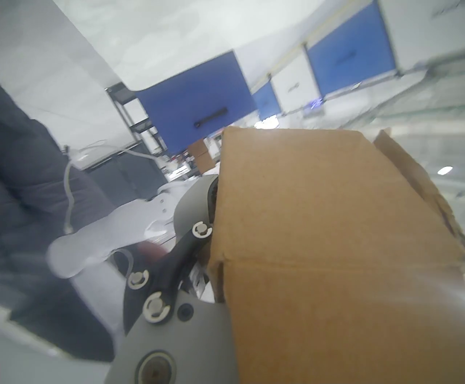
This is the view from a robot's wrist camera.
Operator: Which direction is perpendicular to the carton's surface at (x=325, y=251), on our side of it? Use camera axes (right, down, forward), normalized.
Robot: x=0.07, y=-0.61, z=-0.79
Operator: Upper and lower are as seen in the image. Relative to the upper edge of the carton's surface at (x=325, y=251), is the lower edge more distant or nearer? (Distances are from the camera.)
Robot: Nearer
